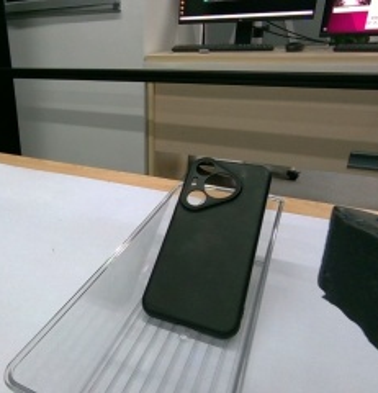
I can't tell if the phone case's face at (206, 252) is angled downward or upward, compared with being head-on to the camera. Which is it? up
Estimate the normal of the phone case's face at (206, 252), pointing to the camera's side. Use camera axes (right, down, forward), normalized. (-0.10, -0.58, -0.81)
